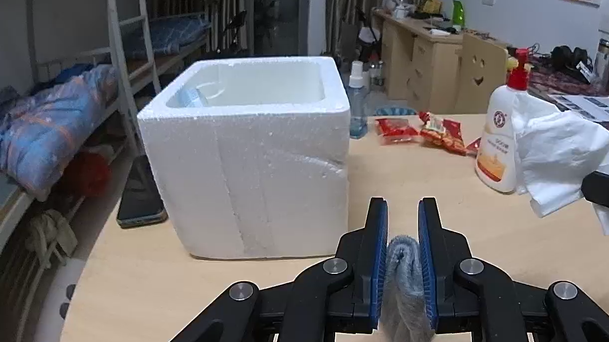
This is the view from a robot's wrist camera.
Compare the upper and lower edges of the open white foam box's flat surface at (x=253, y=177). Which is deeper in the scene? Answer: lower
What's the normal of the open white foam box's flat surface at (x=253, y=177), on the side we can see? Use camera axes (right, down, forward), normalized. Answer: x=0.02, y=0.56, z=-0.83
